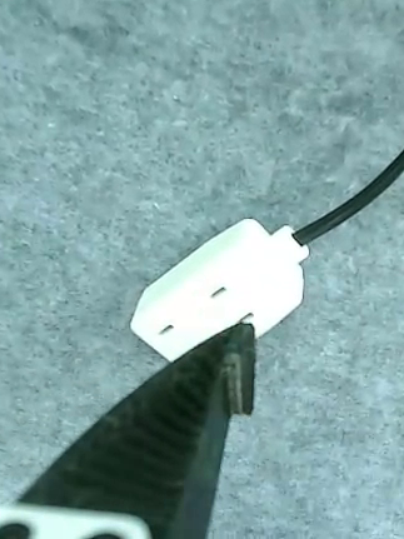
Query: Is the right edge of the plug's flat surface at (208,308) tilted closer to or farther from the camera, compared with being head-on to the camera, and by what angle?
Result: 10 degrees closer
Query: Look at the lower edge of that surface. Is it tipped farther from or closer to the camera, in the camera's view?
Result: farther
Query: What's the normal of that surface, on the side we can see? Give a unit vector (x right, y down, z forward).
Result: x=-0.16, y=0.44, z=-0.88
